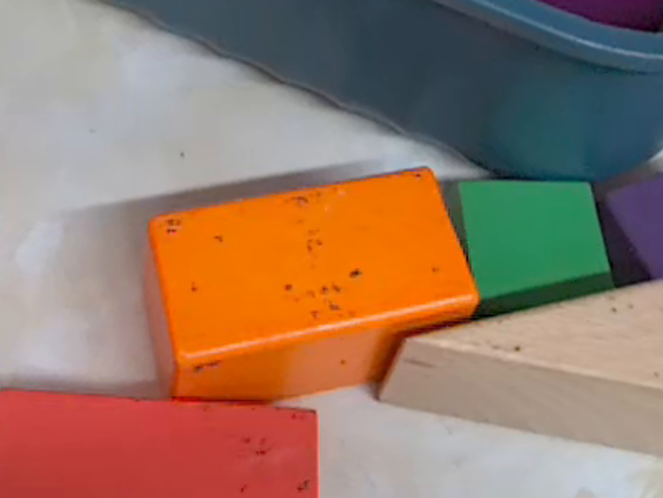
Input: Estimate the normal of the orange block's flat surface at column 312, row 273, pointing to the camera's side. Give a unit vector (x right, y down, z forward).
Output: [0.15, -0.45, -0.88]
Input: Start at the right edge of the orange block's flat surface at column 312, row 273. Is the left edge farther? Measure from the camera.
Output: no
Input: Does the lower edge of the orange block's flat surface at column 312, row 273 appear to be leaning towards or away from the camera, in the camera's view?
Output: towards
